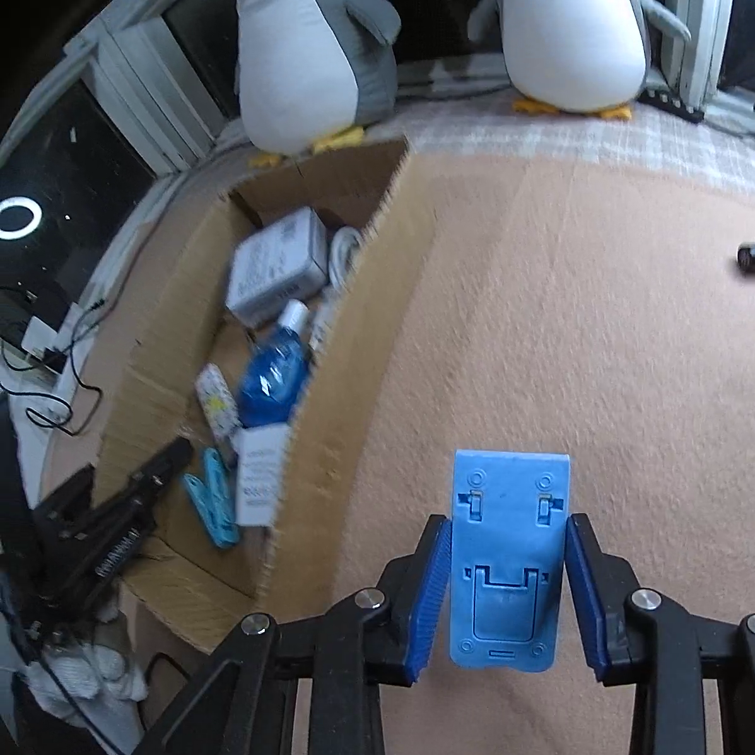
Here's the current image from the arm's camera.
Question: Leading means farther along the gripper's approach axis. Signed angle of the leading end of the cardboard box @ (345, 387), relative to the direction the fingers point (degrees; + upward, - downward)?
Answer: 59

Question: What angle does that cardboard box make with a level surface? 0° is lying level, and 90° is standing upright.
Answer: 0°

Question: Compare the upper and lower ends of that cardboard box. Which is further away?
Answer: the upper end

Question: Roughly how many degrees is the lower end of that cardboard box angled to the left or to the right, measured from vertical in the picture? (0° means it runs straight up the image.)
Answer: to the left by 17°

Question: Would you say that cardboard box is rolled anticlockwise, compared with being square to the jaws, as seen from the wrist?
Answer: no

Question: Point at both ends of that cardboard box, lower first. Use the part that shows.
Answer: (295, 623) and (438, 164)

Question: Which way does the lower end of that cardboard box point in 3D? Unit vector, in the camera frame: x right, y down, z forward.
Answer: [-0.27, 0.91, -0.32]

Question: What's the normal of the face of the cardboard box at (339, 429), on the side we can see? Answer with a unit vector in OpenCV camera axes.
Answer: [0.92, 0.15, -0.37]

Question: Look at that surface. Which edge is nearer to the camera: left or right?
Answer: the left edge

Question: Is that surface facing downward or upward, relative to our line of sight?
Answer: downward

